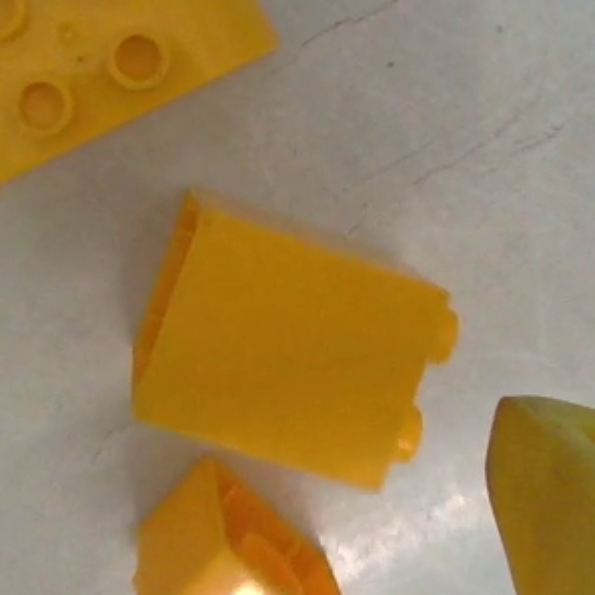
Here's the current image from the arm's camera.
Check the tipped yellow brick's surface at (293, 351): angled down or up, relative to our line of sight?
Down.

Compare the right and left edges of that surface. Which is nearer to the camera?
The left edge.

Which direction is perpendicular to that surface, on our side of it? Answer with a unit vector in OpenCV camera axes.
[0.18, 0.29, -0.94]

